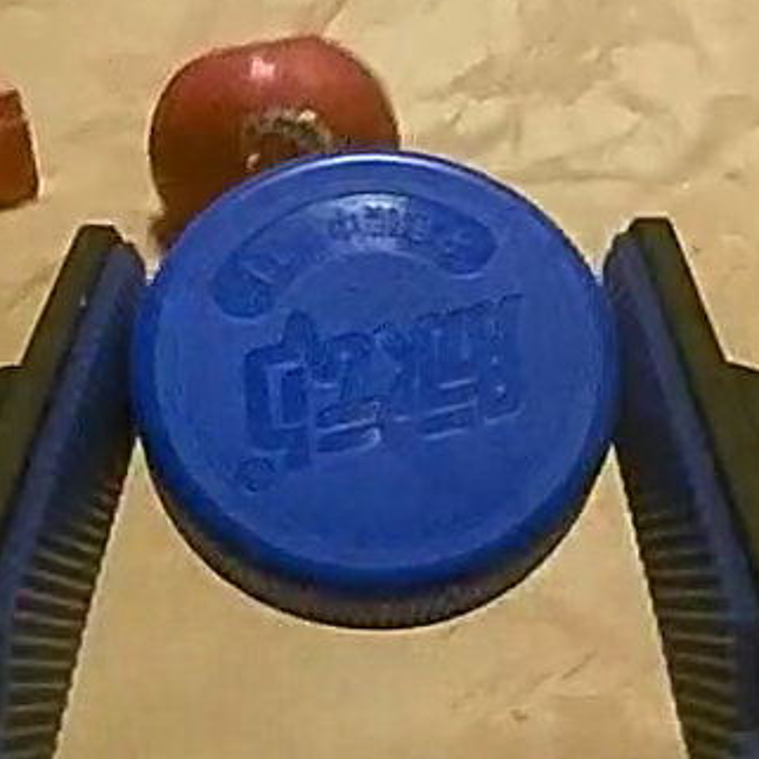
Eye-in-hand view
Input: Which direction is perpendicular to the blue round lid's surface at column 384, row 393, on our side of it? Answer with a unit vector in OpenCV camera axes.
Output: (-0.02, -0.32, -0.95)
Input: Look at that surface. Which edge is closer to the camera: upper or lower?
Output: The lower edge.
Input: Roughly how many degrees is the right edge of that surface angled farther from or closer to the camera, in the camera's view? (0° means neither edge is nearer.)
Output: 1° closer to the camera.
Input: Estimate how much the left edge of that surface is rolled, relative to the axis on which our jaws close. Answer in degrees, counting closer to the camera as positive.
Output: -2
